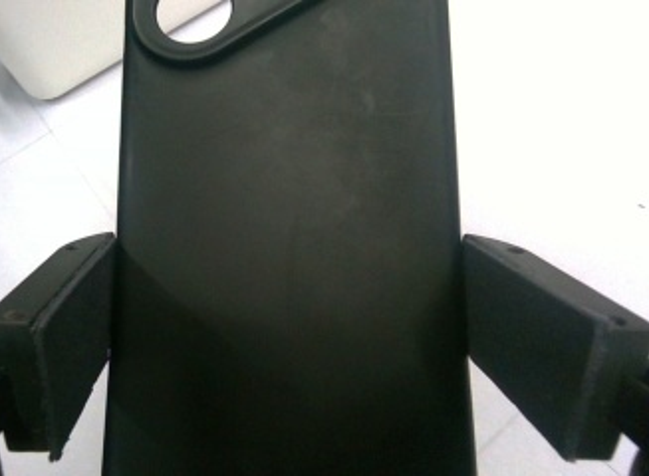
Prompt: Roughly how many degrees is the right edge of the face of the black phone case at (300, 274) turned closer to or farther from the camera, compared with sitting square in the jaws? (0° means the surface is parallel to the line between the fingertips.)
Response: 6° farther from the camera

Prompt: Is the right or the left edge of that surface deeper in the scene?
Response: the right edge

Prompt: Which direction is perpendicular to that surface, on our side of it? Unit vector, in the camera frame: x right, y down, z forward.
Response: x=0.28, y=-0.03, z=-0.96

